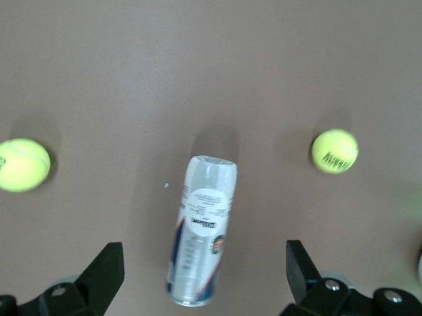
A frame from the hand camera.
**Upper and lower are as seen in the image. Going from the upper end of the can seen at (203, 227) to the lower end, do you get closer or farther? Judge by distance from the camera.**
Farther

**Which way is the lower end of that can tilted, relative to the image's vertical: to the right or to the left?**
Left

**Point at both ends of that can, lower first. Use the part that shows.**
(187, 306) and (217, 158)

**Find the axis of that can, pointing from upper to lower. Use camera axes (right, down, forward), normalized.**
x=-0.20, y=0.98, z=0.07

